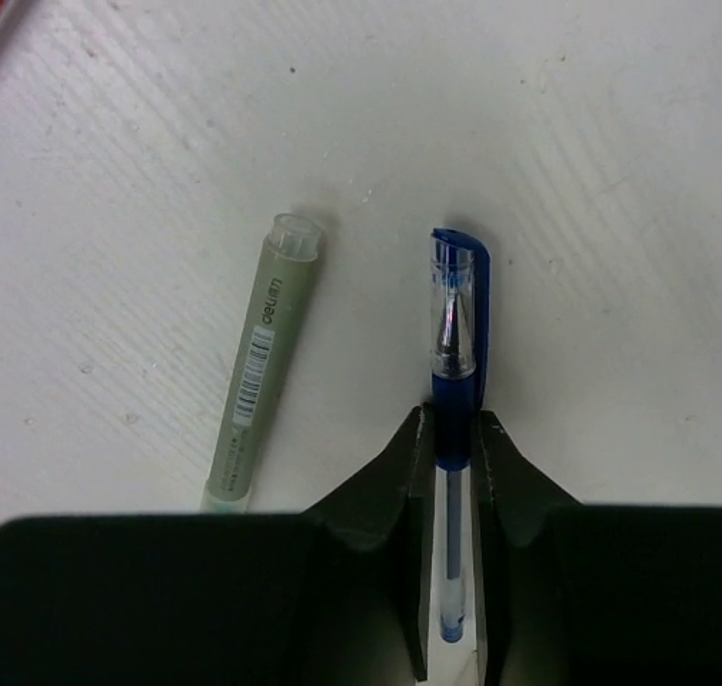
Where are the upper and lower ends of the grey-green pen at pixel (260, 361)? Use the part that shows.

(300, 217) and (220, 513)

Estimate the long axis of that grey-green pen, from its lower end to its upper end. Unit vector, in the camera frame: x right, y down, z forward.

x=0.29, y=-0.81, z=-0.51

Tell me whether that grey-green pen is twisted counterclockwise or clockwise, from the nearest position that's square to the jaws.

Clockwise

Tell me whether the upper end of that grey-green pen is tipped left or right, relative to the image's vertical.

Right

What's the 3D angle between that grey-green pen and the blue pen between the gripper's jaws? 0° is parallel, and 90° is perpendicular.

20°

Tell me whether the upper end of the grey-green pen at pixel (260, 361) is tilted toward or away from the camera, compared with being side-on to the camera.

Toward the camera

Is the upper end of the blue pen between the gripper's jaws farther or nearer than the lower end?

Nearer

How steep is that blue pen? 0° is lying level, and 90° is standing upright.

0°

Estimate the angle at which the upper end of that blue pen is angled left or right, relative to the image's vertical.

Right by 2°

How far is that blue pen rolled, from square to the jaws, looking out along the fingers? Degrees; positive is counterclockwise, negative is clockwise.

-3

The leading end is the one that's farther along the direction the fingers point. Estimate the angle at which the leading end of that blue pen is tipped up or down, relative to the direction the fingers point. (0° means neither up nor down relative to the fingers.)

Up by 73°

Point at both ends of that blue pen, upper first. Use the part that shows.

(465, 229) and (448, 642)

